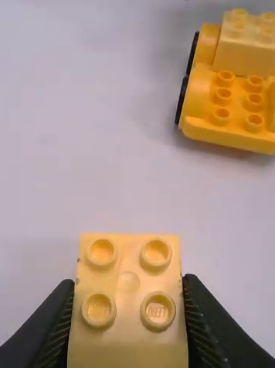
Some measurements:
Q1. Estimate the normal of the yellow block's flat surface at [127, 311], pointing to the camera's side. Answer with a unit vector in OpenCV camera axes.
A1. (0.01, -0.56, -0.83)

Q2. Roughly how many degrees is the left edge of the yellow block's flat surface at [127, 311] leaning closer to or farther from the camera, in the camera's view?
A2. 1° farther from the camera

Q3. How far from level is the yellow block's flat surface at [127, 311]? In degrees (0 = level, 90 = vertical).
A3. 3°

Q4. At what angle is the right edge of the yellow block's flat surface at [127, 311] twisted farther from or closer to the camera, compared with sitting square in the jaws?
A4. 1° closer to the camera

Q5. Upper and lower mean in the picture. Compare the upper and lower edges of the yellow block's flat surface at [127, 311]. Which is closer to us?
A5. the lower edge

